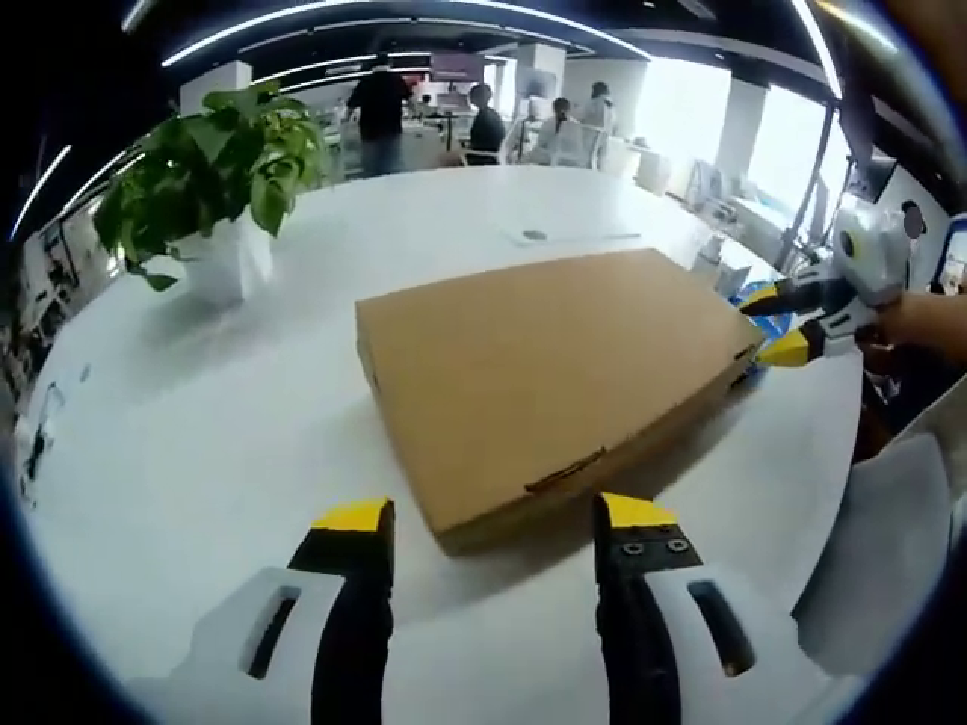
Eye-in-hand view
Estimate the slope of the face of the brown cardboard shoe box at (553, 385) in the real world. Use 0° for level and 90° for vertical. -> 0 deg
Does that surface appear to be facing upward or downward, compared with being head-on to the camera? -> up
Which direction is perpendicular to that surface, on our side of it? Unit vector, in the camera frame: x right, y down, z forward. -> x=0.04, y=-0.69, z=-0.72
